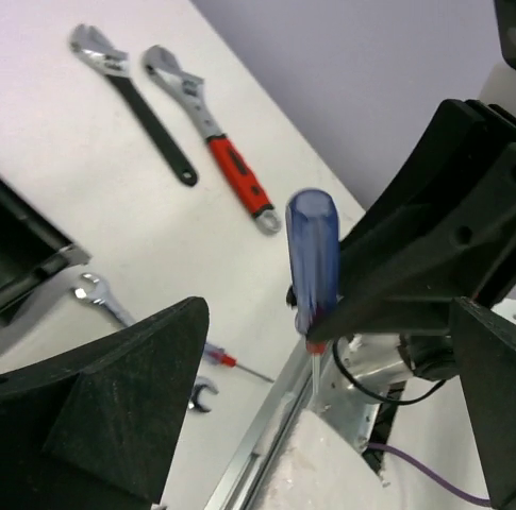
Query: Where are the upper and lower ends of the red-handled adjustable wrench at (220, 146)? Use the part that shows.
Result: (155, 44) and (276, 232)
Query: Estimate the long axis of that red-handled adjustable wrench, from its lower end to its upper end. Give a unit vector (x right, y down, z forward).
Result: (-0.54, -0.84, 0.08)
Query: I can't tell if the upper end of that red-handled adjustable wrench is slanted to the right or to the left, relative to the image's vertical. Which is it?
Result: to the left
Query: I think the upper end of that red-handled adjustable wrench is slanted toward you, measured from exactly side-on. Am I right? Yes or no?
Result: no
